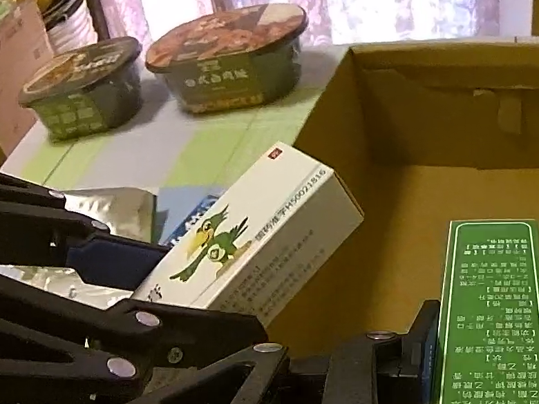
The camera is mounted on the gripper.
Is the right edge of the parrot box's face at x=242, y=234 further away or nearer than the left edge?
nearer
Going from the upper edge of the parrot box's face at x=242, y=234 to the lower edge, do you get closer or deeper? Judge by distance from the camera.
closer
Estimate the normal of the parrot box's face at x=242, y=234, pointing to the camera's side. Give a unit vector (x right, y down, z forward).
x=-0.50, y=-0.62, z=-0.60
